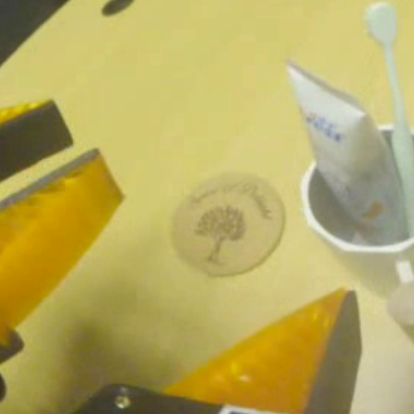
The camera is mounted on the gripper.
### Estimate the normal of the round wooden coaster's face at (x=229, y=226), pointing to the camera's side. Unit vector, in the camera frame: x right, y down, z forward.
[-0.45, -0.46, -0.77]

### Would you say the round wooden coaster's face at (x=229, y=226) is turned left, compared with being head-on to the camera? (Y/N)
Y

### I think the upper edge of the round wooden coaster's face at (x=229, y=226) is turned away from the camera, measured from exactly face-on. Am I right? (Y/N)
Y

